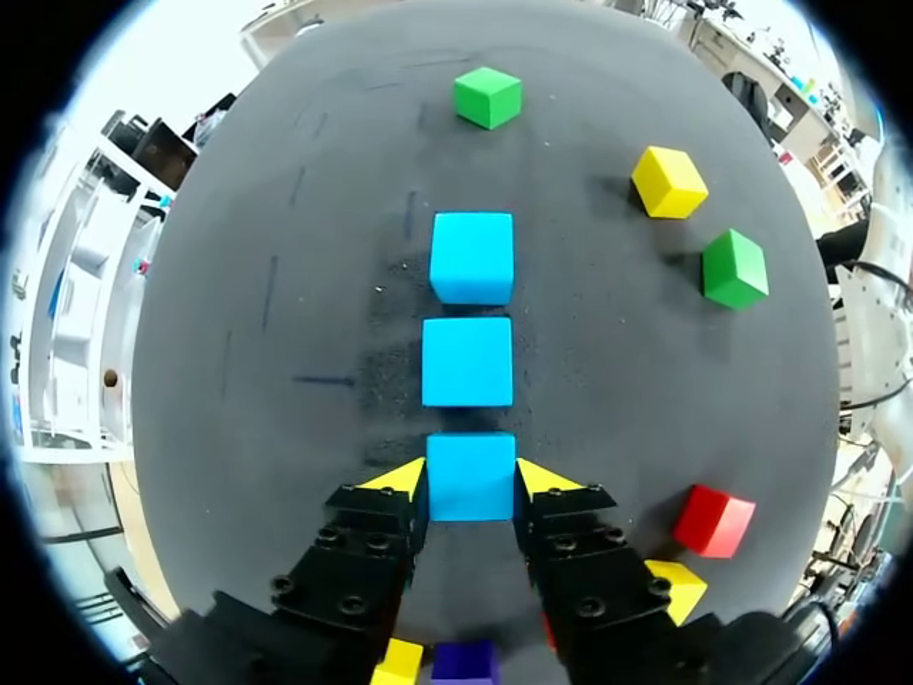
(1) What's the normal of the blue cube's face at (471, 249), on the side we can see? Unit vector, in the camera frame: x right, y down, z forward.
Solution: [-0.08, -0.18, -0.98]
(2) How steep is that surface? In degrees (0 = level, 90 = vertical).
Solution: 1°
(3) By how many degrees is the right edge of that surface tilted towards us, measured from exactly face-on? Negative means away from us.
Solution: 2
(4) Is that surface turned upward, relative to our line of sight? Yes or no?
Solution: yes
